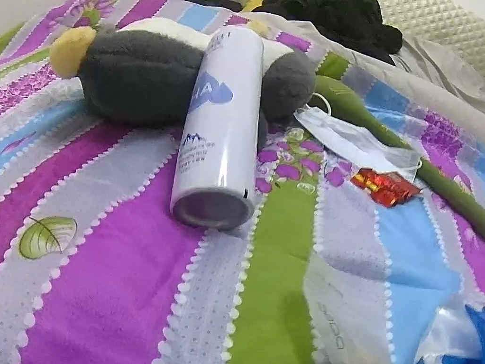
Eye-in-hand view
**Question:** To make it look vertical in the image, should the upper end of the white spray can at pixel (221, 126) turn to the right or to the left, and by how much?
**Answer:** turn it left by 9°

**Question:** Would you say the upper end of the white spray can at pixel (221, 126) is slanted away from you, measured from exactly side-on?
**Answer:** yep

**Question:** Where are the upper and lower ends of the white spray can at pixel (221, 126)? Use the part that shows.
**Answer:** (241, 26) and (210, 229)

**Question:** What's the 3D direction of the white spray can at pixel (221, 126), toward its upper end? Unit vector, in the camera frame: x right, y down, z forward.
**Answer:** (0.03, -0.83, 0.56)

